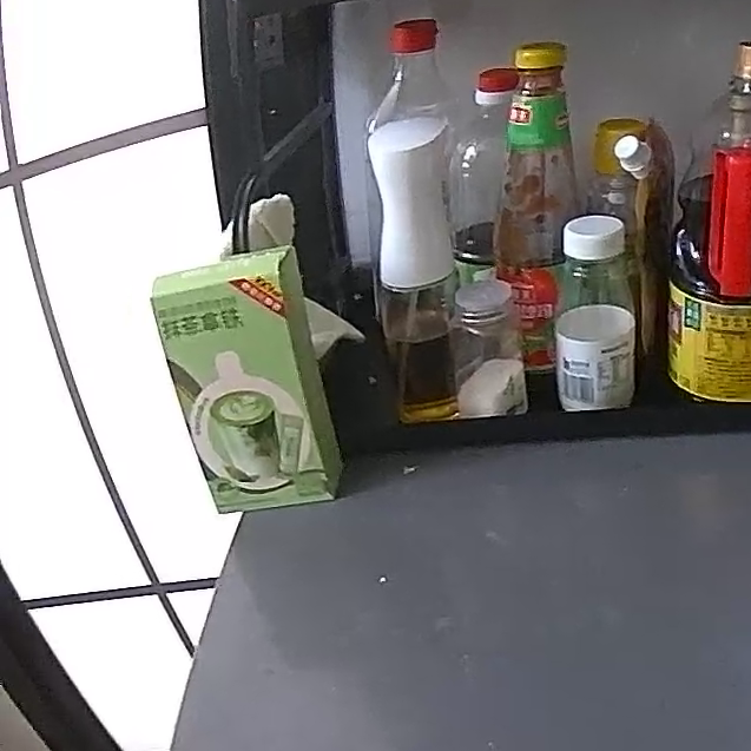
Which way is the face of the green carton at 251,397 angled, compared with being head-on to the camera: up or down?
down

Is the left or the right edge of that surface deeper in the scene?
the left edge

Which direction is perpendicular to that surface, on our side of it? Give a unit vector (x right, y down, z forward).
x=-0.14, y=0.52, z=-0.84

